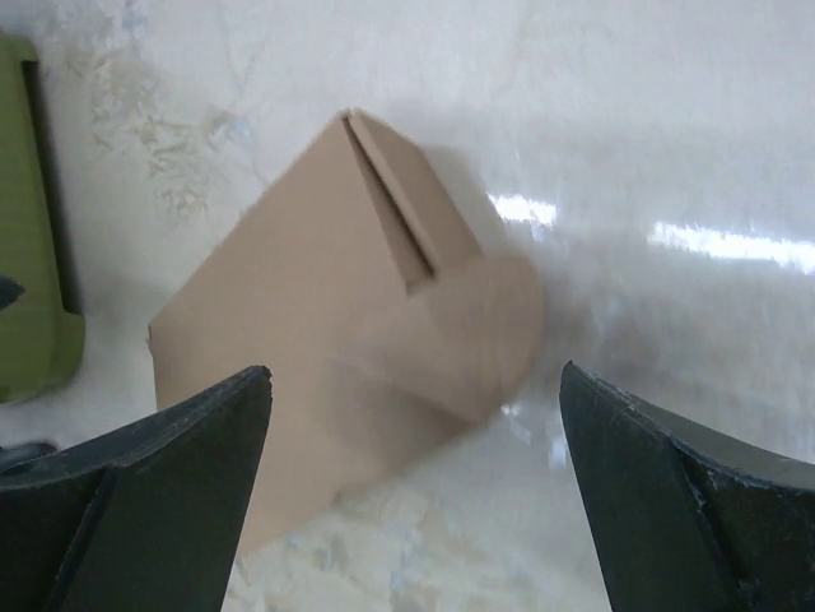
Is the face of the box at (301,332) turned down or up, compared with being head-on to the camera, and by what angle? 7° up
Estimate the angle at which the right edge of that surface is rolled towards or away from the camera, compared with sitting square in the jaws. 37° towards the camera
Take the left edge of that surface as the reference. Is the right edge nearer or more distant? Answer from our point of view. Nearer
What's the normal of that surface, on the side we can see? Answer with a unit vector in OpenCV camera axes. [-0.62, -0.12, -0.77]
